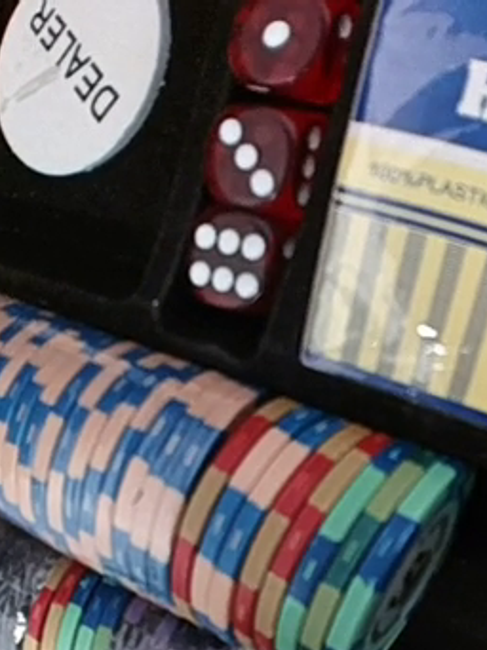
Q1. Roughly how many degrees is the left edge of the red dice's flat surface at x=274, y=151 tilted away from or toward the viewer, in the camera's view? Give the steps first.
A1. Normal (right, down, forward): (-0.47, 0.17, -0.87)
Result: 26 degrees away from the viewer.

